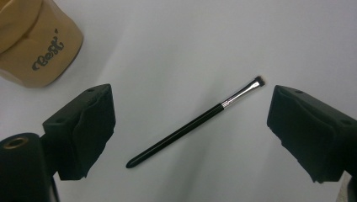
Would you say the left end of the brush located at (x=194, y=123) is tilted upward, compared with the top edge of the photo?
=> nope
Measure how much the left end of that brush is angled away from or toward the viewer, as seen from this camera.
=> 5° toward
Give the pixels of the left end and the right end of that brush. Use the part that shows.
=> (x=126, y=167) and (x=262, y=79)
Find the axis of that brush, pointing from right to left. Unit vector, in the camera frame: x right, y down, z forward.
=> [-0.84, 0.53, -0.07]
